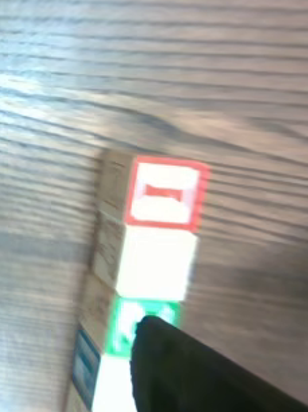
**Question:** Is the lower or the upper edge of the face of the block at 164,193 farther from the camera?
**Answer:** Lower.

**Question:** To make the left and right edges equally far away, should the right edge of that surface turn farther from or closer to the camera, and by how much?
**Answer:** Turn it closer to the camera by 29°.

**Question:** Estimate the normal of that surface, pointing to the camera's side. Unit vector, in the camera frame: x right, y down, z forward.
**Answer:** (0.46, 0.22, -0.86)

